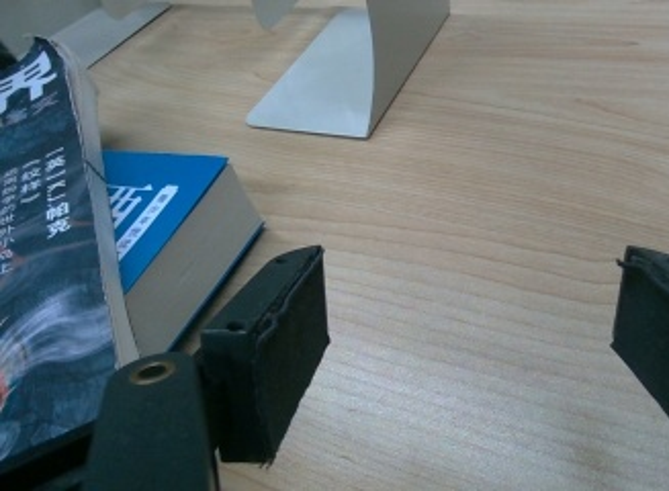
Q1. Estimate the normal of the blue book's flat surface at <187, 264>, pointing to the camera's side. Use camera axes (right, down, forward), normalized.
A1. (0.89, 0.21, -0.40)

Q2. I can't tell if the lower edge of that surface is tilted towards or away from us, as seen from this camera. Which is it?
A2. Away

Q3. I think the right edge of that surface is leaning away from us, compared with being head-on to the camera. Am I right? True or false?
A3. True

